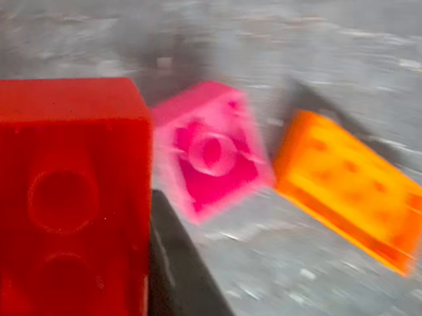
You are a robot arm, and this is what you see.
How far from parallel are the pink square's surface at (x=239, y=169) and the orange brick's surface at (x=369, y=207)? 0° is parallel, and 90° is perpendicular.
2°

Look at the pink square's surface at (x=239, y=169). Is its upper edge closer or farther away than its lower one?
Closer

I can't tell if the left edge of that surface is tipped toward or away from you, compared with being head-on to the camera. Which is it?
Toward

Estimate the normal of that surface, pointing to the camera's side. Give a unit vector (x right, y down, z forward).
(0.42, 0.31, -0.85)

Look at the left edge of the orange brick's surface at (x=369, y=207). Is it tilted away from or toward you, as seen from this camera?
Toward

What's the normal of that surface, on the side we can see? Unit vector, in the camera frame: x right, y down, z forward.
(0.44, 0.34, -0.83)

